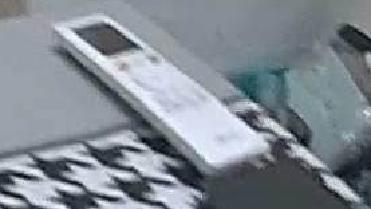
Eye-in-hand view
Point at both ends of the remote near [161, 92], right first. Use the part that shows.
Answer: [257, 173] and [61, 14]
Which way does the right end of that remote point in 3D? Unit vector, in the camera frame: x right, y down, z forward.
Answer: x=0.63, y=0.46, z=-0.63
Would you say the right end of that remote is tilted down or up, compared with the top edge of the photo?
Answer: Down
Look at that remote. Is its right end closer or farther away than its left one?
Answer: Closer
